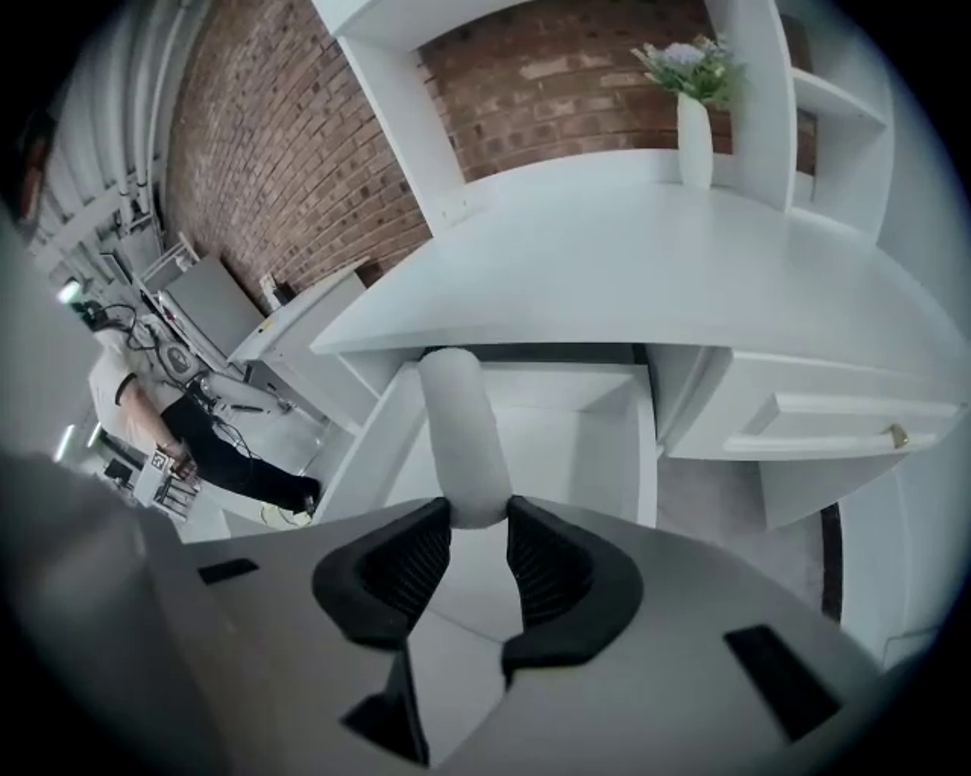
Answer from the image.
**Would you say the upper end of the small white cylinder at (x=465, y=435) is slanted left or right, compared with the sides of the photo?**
Left.

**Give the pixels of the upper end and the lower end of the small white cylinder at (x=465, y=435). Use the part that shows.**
(x=450, y=347) and (x=482, y=528)

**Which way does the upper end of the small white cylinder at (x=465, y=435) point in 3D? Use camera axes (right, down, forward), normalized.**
x=-0.19, y=-0.96, z=0.18

